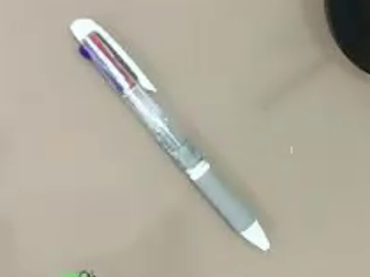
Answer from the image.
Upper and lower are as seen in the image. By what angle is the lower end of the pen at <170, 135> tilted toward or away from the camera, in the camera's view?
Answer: Away by 6 degrees
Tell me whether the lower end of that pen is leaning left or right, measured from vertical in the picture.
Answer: Right
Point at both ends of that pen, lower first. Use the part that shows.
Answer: <265, 252> and <77, 18>
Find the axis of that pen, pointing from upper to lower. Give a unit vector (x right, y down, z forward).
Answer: x=0.62, y=0.77, z=0.12
